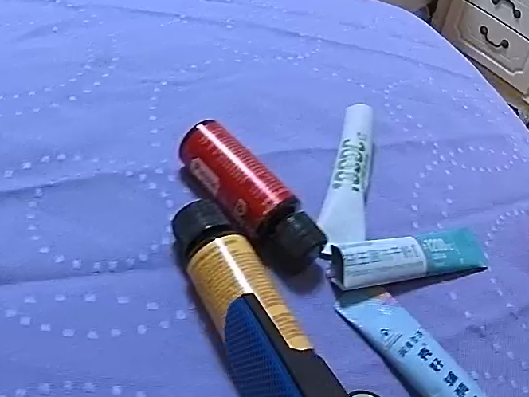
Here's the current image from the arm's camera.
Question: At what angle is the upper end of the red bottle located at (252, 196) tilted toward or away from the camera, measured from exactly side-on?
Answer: Away by 19 degrees

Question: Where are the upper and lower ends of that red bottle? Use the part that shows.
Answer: (189, 131) and (312, 262)

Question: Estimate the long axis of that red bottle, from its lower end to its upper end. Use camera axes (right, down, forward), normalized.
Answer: [-0.66, -0.69, 0.30]

